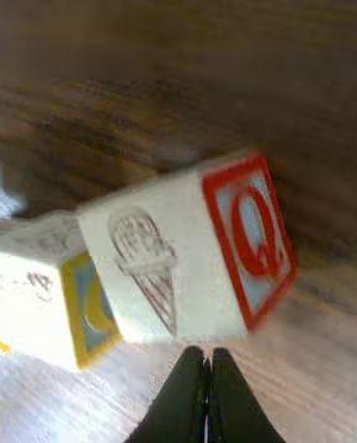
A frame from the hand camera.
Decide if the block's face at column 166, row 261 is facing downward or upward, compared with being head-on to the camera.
downward
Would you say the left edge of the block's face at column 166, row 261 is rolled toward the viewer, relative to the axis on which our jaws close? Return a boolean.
false
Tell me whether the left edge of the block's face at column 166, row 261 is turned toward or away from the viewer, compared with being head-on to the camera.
away from the viewer
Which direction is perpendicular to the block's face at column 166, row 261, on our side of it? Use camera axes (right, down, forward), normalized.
[-0.45, 0.26, -0.85]
